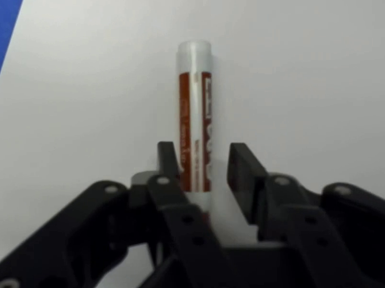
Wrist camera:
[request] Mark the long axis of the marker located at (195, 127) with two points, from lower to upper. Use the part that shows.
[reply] (197, 215) and (194, 40)
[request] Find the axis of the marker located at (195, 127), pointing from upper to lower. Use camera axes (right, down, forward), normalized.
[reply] (0.02, 1.00, 0.01)
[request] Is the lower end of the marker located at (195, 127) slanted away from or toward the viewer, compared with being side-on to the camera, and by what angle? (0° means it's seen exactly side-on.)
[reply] toward by 2 degrees
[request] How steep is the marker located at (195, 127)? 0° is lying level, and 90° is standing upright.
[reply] 5 degrees
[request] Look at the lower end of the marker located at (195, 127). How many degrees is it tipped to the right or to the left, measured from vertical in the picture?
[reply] right by 1 degree
